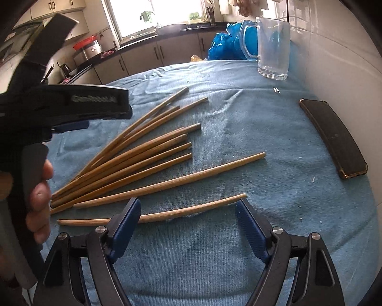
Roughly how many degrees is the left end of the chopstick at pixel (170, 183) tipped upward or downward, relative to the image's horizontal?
downward by 15°
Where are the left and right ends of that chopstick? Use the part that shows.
(74, 207) and (266, 154)
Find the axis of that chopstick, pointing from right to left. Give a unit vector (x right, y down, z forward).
x=-0.96, y=0.27, z=-0.05
